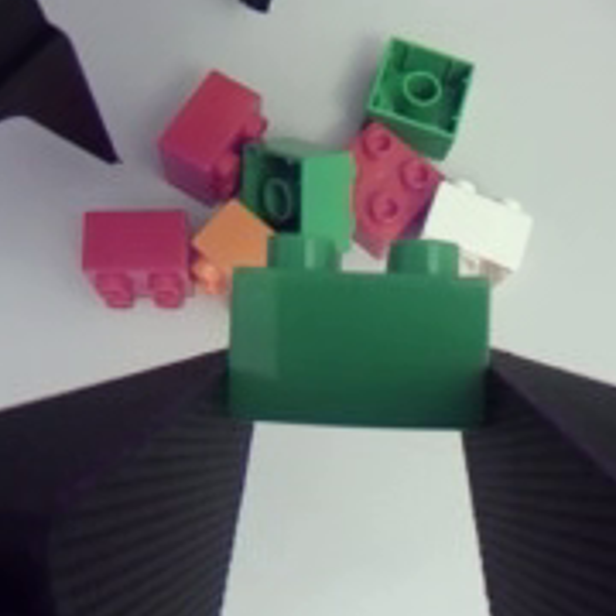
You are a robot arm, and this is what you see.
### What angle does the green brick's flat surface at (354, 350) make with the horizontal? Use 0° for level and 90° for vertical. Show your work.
Normal (right, down, forward): (-0.08, 0.07, -0.99)
Up: (0.06, -0.24, -0.97)
Result: 19 deg.

